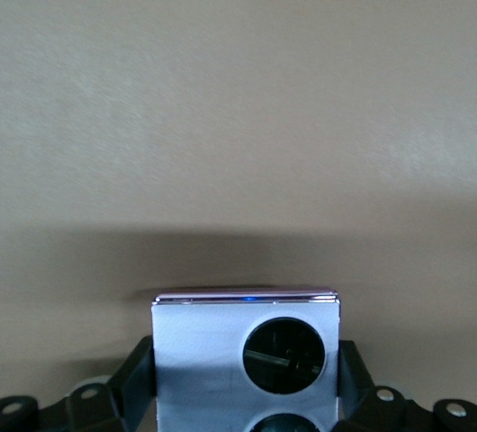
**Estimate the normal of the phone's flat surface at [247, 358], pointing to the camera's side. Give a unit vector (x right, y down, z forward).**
x=-0.07, y=0.09, z=-0.99

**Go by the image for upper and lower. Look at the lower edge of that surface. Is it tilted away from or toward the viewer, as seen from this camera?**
Away.

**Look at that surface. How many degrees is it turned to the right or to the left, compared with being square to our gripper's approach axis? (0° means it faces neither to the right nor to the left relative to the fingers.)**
Right by 1°.

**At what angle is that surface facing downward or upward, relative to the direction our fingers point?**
Down by 1°.

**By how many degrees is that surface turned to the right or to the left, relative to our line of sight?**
Left by 3°.

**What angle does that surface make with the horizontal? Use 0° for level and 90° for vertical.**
16°.

